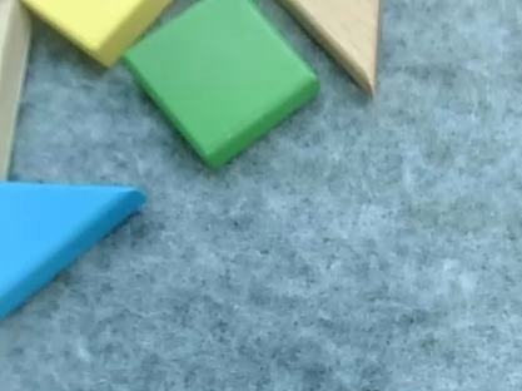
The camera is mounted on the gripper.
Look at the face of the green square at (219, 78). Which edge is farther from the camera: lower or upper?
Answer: upper
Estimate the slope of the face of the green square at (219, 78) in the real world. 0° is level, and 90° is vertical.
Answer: 1 degree
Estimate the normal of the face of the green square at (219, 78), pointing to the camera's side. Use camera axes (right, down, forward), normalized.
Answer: [-0.21, -0.30, -0.93]
